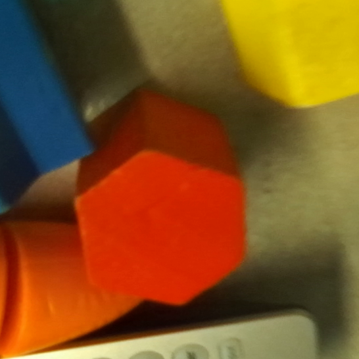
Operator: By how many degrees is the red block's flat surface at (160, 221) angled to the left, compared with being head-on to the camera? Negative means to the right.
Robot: -4
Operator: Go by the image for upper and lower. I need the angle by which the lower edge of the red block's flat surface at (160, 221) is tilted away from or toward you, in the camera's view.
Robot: away from me by 30 deg
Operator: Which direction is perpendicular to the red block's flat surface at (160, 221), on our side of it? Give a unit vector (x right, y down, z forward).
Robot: [0.08, 0.44, -0.89]
